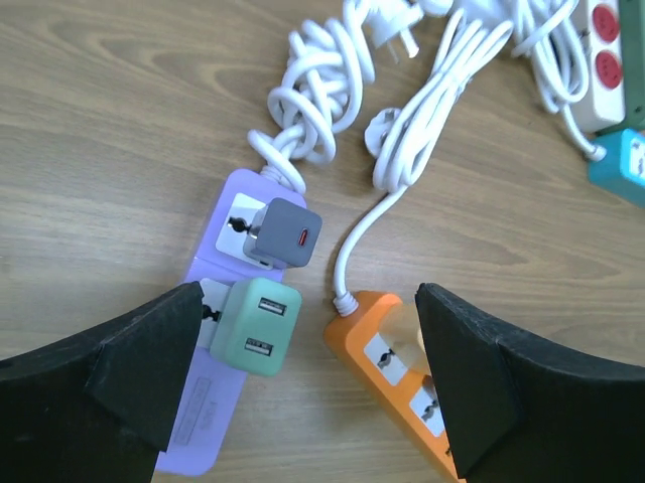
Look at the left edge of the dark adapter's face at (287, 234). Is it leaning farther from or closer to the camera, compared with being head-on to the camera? Closer.
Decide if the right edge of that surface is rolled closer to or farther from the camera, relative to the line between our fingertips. Farther.
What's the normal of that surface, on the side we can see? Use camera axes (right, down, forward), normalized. [0.40, -0.08, -0.91]
